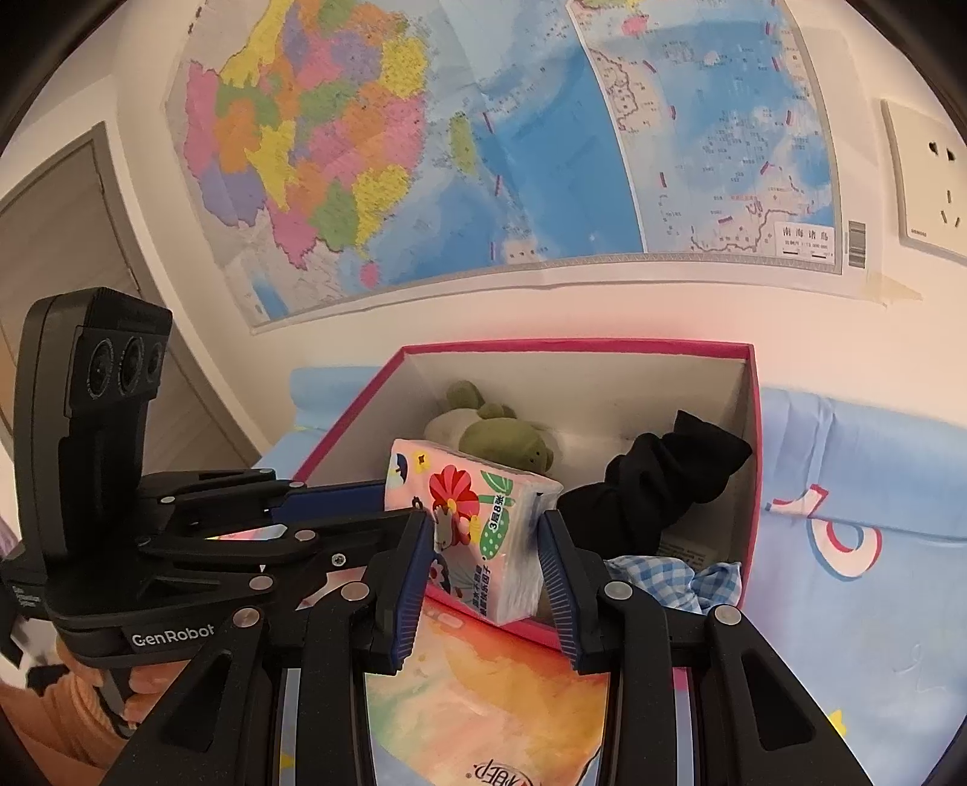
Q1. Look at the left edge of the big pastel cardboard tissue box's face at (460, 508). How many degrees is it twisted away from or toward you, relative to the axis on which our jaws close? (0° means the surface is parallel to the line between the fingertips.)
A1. away from me by 42°

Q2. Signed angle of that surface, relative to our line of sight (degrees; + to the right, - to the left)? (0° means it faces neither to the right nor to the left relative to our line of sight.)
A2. -46

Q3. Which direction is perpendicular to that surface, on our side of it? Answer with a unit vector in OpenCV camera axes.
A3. (-0.67, -0.19, -0.71)

